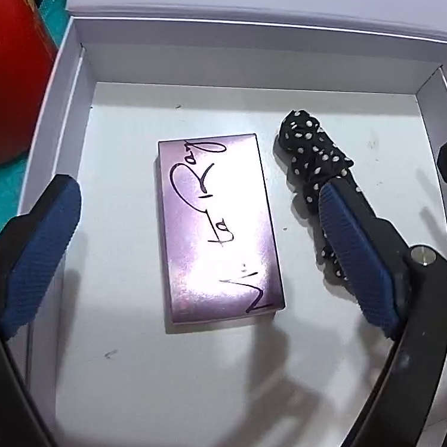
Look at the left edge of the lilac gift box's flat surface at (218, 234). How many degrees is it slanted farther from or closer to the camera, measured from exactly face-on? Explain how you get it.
Normal (right, down, forward): (0.10, -0.19, -0.98)
Result: 5 degrees closer.
